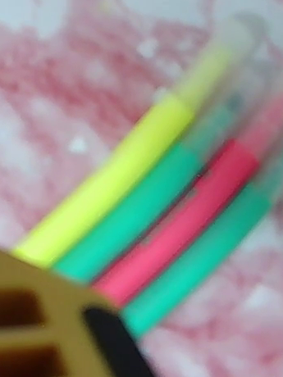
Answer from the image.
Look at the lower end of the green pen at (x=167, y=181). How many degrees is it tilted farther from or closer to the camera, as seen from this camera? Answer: 1 deg farther from the camera.
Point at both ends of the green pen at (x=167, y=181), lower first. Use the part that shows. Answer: (x=64, y=279) and (x=259, y=71)
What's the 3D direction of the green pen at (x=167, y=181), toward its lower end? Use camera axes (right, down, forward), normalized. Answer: (-0.70, 0.71, 0.07)
